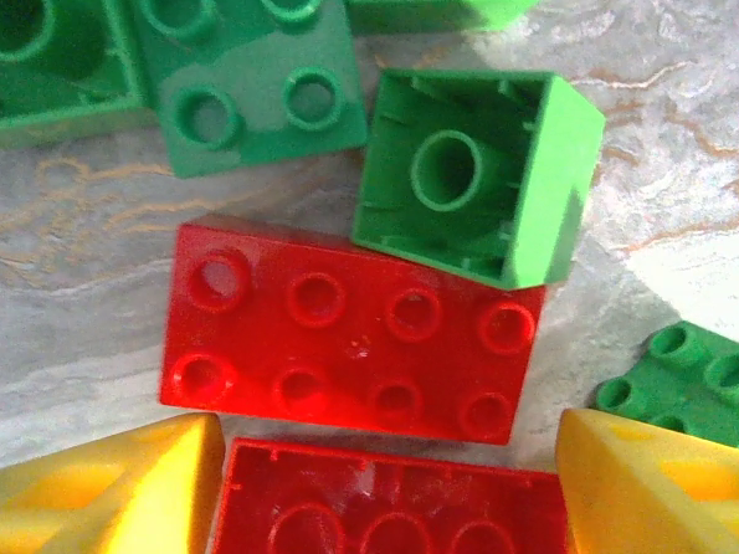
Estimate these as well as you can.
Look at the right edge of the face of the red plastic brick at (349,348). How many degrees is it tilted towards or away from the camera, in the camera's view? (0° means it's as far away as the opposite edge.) 2 degrees away from the camera
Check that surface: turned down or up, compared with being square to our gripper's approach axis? up
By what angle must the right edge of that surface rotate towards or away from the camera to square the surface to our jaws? turn it 6 degrees towards the camera
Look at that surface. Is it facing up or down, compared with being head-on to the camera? down
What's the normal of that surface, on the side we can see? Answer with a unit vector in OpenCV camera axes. (0.07, 0.24, -0.97)
